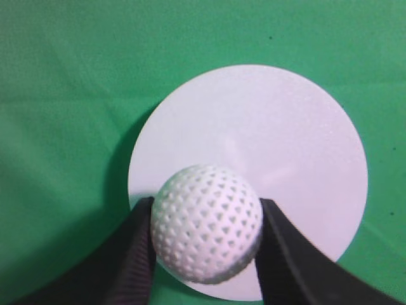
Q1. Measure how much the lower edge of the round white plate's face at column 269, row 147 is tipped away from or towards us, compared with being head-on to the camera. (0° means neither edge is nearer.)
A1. away by 7°

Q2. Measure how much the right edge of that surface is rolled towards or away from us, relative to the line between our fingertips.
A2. towards by 2°

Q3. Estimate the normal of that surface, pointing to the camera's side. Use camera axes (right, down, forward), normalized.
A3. x=-0.04, y=0.13, z=-0.99

